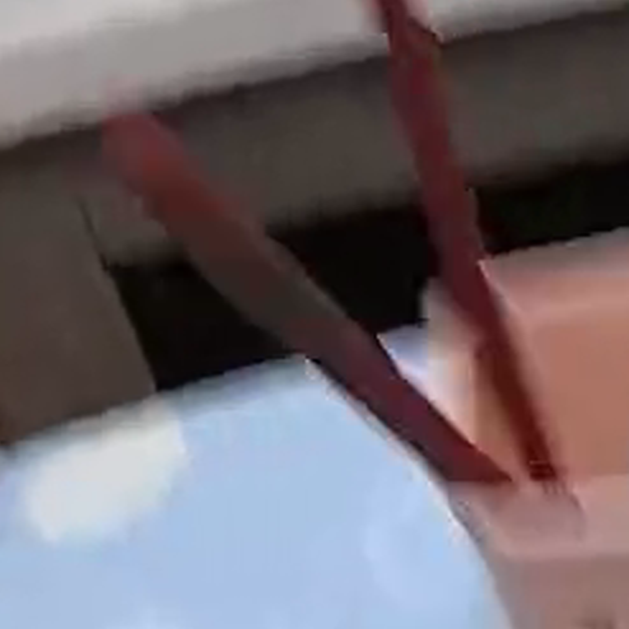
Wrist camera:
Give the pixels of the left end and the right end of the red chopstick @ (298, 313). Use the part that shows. (108, 123) and (500, 493)
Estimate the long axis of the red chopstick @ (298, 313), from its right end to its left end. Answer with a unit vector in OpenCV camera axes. (-0.61, -0.53, -0.59)
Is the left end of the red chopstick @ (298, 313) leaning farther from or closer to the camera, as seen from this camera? Closer.
